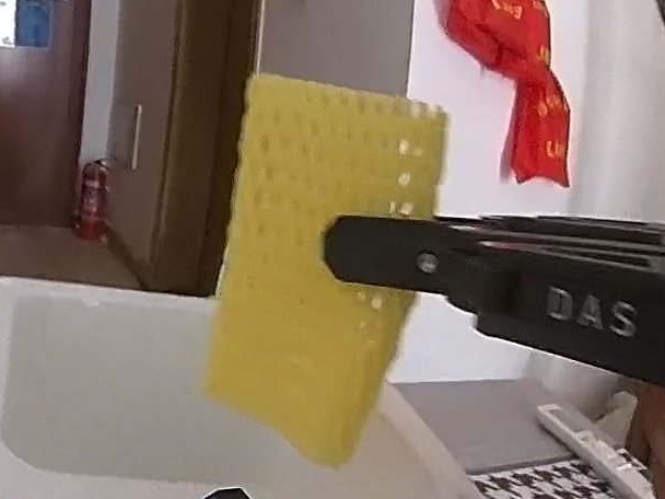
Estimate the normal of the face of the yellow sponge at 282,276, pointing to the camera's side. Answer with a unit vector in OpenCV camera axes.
[-0.42, 0.03, -0.91]
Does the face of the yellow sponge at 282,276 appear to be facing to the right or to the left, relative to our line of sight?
To the left
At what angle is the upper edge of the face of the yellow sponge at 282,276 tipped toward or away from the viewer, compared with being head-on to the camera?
4 degrees toward the viewer
